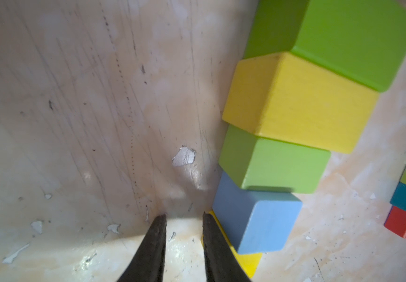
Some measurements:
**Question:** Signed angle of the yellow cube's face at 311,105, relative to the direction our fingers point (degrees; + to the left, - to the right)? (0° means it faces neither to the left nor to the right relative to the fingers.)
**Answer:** -13

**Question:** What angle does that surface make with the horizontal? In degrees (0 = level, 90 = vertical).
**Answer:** 2°

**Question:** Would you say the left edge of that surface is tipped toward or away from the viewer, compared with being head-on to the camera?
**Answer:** Toward

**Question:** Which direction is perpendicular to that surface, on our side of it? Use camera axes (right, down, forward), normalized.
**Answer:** (0.35, 0.33, -0.88)

